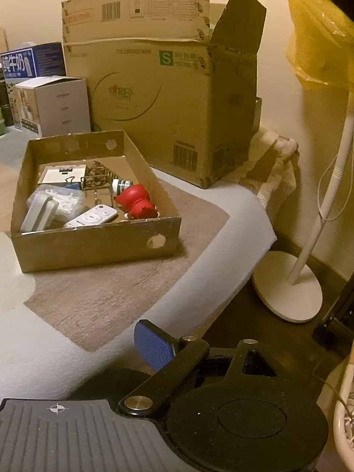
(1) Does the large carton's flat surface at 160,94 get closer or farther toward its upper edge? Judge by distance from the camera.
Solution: closer
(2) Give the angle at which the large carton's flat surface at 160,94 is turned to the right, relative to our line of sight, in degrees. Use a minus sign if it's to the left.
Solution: -36
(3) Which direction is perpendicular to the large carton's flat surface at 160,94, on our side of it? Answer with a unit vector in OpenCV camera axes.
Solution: x=-0.58, y=0.43, z=-0.69
